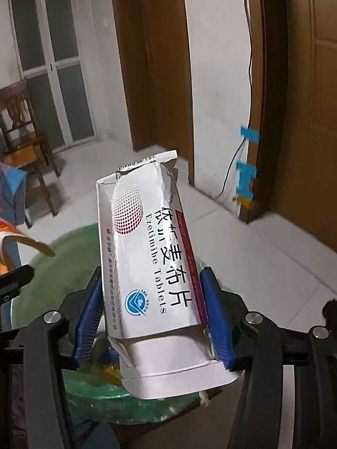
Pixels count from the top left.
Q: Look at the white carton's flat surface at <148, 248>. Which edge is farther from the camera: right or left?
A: Left.
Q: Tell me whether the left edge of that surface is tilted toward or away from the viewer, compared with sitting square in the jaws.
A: Away.
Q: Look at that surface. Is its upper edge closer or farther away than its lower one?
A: Farther away.
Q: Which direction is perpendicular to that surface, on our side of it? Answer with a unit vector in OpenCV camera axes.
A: [-0.33, -0.48, -0.81]
